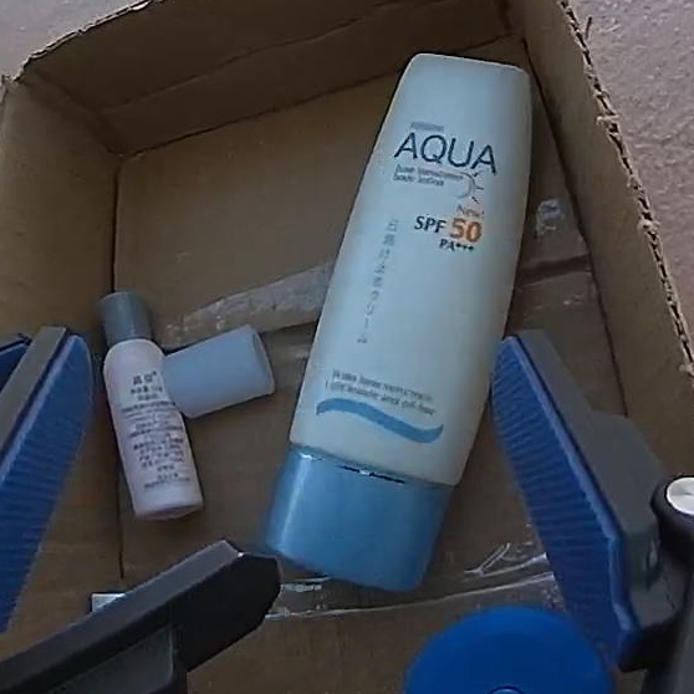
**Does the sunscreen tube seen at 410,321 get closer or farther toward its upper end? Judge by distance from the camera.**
Farther.

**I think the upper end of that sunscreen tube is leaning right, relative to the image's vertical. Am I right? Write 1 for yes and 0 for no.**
1

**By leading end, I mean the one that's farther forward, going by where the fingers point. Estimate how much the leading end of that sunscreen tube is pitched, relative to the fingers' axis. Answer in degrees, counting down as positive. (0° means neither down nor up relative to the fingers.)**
-55

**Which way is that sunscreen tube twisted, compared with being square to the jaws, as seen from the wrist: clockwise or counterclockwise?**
Clockwise.

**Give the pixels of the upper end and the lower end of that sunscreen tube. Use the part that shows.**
464,54 and 344,582

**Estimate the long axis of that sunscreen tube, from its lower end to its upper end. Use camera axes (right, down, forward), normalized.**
(0.23, -0.97, 0.10)

